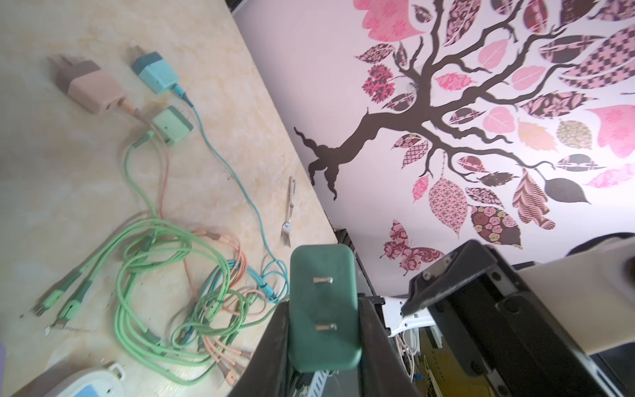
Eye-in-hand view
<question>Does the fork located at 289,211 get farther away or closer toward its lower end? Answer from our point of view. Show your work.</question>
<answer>Ends: lower 284,246; upper 294,177
Axis, upper to lower (right, down, forward): [-0.06, 0.82, -0.56]
Result: closer</answer>
